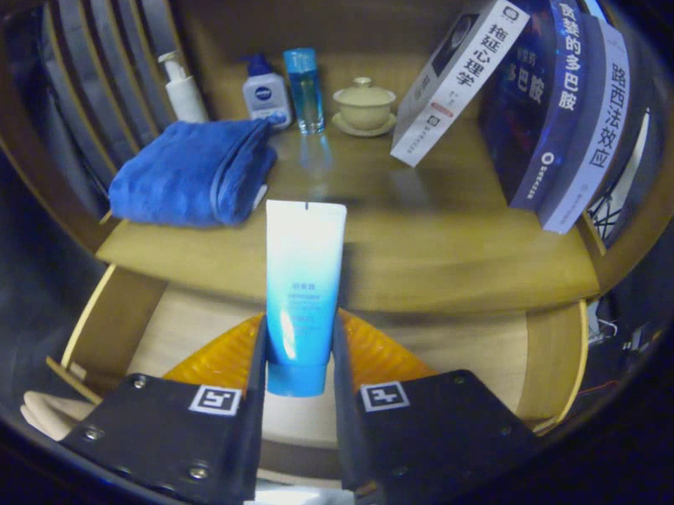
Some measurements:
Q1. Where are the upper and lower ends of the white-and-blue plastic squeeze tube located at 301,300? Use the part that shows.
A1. 306,201 and 296,397

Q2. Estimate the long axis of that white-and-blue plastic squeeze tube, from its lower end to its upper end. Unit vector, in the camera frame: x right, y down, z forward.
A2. [0.05, -0.99, -0.11]

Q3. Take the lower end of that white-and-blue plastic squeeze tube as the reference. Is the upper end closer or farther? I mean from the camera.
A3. Closer

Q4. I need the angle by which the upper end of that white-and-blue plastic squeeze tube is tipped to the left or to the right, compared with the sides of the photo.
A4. 3° right

